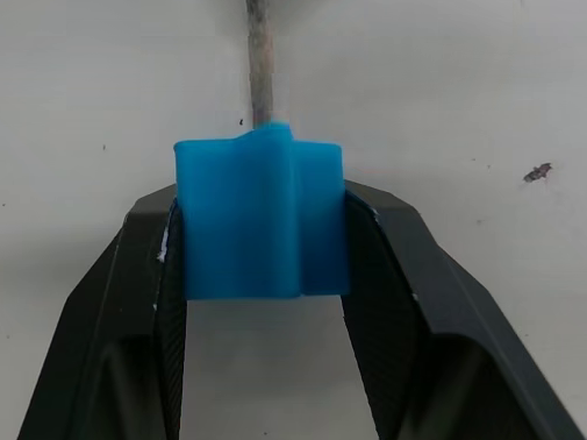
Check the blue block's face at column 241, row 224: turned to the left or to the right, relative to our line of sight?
to the left
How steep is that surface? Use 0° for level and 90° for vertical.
19°
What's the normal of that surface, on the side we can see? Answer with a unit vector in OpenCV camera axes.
(-0.16, 0.01, -0.99)
